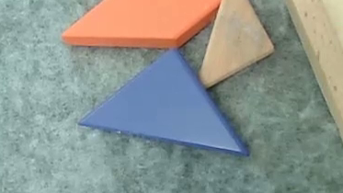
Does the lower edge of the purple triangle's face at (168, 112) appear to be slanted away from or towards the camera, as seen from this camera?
Towards
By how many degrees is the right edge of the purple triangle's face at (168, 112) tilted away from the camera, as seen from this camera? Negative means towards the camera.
-15
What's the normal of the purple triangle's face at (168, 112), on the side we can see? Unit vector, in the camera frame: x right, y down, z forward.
[-0.25, -0.19, -0.95]
